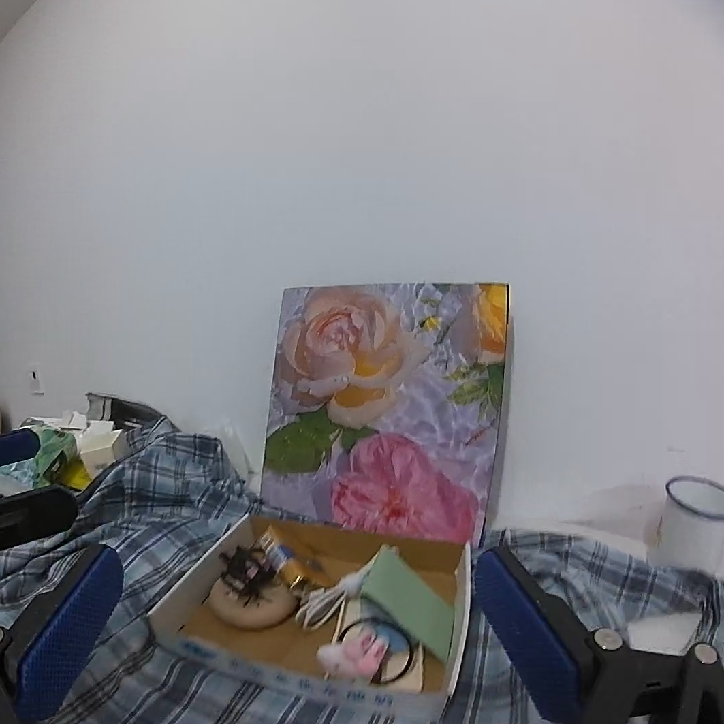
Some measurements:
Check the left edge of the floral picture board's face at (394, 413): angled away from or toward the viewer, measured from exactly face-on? Away
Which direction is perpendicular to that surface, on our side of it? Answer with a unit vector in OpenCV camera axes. (-0.41, -0.16, -0.90)
